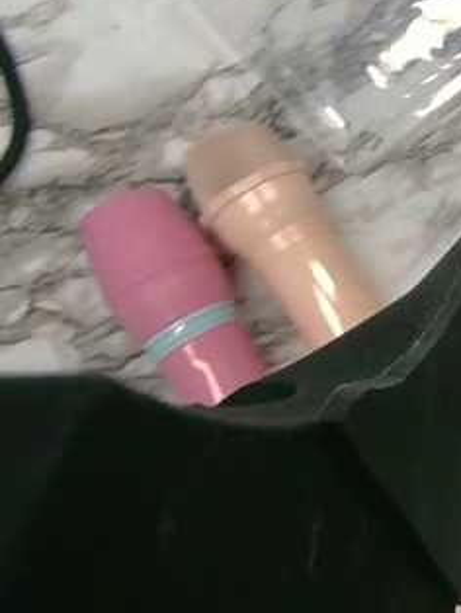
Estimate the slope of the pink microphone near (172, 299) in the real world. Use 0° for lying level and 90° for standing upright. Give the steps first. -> Ends: upper (112, 199); lower (231, 395)
Axis, lower to upper (right, down, forward): (-0.50, -0.85, 0.16)
Up: (-0.25, -0.12, -0.96)
Result: 4 deg
